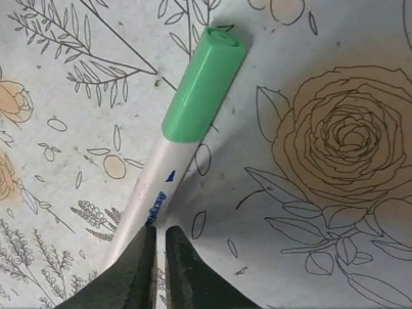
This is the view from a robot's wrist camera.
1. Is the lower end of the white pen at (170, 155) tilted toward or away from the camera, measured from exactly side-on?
Away from the camera
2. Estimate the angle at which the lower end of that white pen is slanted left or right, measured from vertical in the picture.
28 degrees left
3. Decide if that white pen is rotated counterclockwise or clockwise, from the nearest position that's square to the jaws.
Clockwise
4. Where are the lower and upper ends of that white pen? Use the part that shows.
(110, 271) and (233, 35)
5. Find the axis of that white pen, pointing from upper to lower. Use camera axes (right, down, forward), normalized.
(-0.44, 0.75, 0.50)
